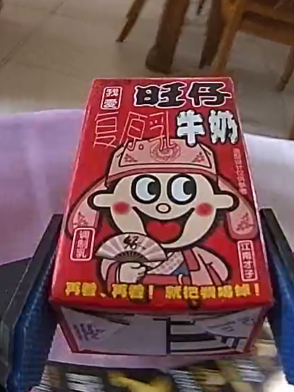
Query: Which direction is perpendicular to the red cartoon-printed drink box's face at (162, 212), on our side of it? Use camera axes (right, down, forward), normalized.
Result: x=-0.04, y=-0.64, z=-0.76
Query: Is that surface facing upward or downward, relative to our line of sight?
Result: Up
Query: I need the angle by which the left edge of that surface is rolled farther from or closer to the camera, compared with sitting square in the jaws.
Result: Farther by 1 degree
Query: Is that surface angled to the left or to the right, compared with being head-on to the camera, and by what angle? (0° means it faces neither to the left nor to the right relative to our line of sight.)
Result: Left by 1 degree
